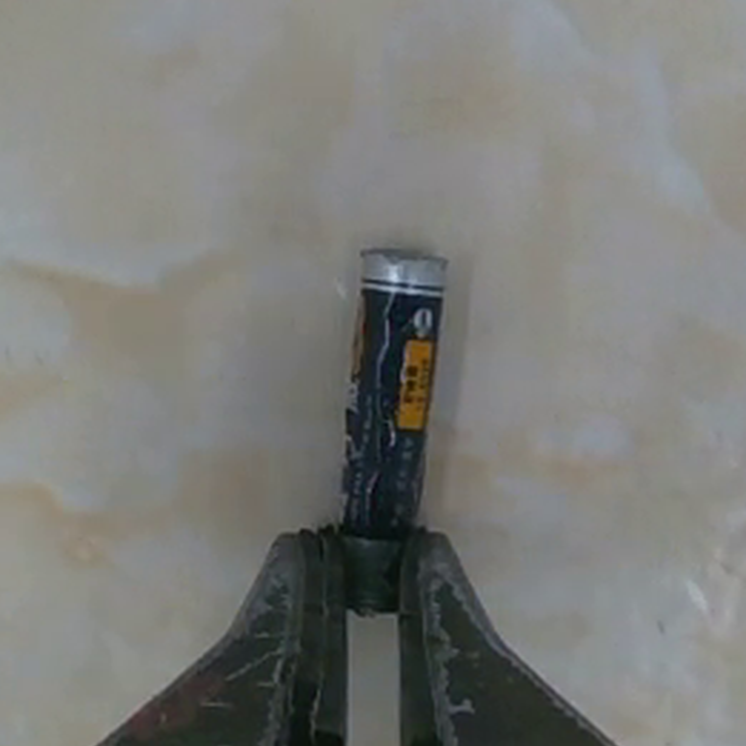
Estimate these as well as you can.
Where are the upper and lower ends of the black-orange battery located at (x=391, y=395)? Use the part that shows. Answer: (x=405, y=251) and (x=376, y=539)
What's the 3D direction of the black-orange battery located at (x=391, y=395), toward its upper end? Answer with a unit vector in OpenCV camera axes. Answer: x=0.10, y=-0.98, z=-0.16
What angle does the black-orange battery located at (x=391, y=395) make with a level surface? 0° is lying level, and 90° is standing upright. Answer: 4 degrees
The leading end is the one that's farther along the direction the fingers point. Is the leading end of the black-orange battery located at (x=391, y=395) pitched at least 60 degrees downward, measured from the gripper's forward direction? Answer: no
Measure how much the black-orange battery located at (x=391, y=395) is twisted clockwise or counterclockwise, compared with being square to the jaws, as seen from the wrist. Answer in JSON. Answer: {"direction": "CW", "degrees": 7}
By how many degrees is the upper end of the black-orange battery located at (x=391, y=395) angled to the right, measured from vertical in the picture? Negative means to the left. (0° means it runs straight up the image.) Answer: 6
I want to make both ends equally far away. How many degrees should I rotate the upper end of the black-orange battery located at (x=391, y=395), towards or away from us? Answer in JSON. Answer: {"turn": "away", "degrees": 10}
